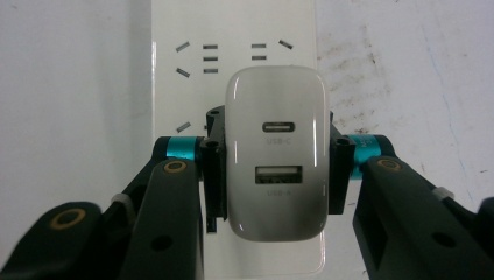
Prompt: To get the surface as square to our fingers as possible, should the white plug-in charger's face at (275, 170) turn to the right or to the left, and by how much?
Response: turn it 2° to the right

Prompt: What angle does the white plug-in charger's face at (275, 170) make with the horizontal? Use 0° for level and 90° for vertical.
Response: 6°

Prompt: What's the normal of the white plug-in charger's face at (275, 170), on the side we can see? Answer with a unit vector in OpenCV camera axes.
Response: x=-0.03, y=0.04, z=-1.00

